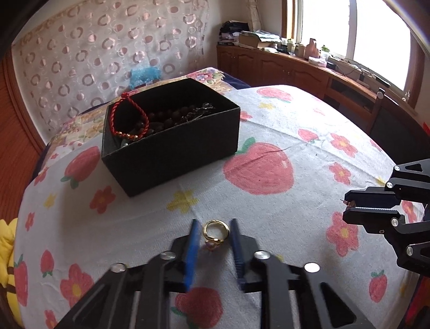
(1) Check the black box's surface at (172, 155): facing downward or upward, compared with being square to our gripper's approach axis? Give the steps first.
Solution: Normal (right, down, forward): [0.48, 0.63, -0.61]
Fingers: [-0.01, -0.16, 0.99]
Result: down
